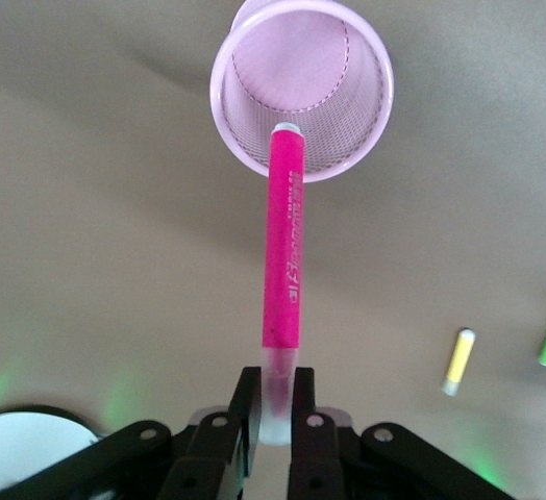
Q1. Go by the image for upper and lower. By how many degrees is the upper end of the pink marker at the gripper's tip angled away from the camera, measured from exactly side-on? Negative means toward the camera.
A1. 4

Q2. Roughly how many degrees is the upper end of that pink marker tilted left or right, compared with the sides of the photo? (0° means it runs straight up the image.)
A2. 2° right

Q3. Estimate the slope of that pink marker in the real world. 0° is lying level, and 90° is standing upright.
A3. 46°

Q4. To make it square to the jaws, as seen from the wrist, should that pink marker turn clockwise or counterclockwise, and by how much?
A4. turn it 3° counterclockwise

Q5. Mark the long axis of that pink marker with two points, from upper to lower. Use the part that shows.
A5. (289, 123) and (276, 445)

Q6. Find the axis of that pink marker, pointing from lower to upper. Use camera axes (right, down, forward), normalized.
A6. [0.04, -0.99, 0.13]

